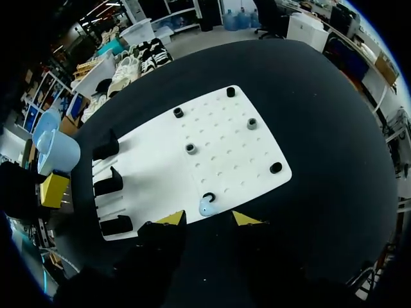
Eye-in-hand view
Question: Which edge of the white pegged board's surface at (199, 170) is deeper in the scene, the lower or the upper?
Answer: the upper edge

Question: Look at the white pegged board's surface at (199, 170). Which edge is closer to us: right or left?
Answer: the right edge

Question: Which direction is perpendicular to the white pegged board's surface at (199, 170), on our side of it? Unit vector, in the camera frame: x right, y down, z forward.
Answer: [-0.18, -0.32, -0.93]

